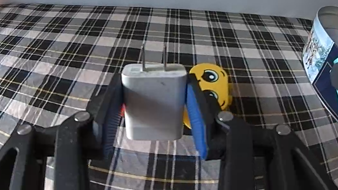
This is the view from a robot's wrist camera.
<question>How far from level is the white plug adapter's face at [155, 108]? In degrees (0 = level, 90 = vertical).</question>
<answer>72 deg</answer>
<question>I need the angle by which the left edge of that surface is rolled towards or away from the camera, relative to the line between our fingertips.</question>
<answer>away by 2 deg</answer>
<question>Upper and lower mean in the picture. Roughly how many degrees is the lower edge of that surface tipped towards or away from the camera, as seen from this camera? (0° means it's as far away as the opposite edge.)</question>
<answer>away by 37 deg</answer>
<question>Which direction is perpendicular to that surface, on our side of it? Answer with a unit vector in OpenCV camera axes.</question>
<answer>(0.05, 0.55, -0.83)</answer>
